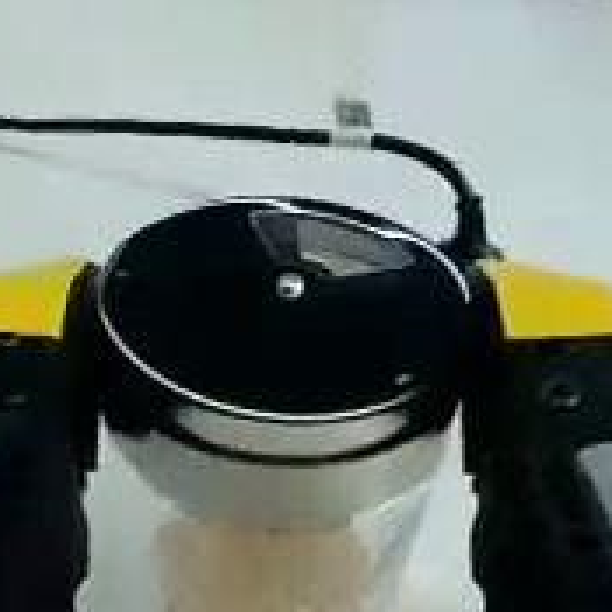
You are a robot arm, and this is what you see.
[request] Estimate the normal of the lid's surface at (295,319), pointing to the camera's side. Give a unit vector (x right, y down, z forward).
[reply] x=0.05, y=-0.76, z=-0.65
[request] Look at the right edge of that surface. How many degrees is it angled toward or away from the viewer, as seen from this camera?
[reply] 3 degrees away from the viewer
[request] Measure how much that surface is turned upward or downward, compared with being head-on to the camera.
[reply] 48 degrees upward
